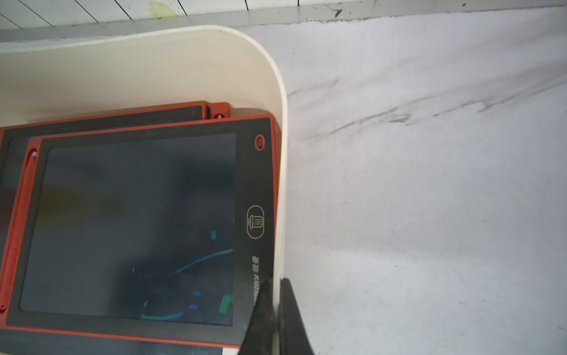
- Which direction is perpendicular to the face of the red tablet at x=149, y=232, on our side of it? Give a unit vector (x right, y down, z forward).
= [-0.10, -0.13, -0.99]
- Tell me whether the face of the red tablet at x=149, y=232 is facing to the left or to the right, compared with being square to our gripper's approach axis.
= left
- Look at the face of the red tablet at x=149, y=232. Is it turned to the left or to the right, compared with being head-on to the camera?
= left
